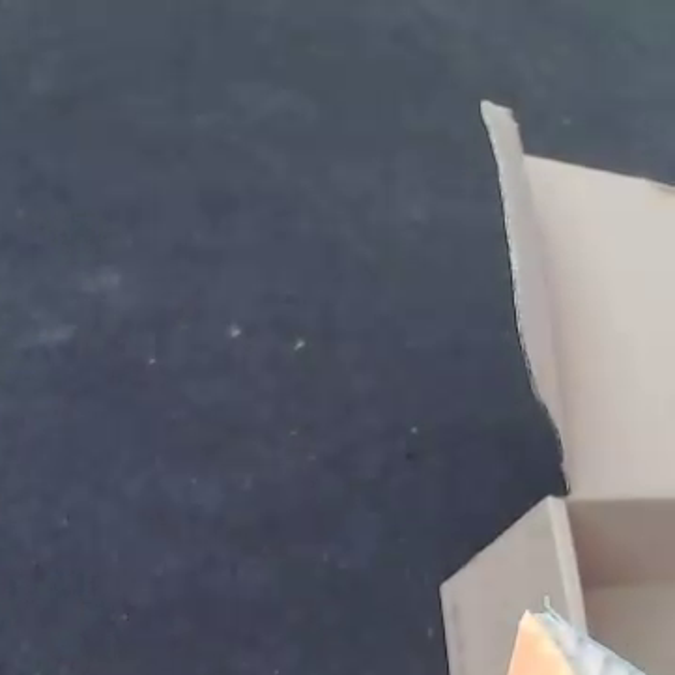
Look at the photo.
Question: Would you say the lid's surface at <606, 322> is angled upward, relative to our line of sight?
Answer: yes

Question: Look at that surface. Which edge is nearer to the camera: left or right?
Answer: left

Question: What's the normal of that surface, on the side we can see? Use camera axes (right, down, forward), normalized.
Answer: [0.33, -0.45, -0.83]

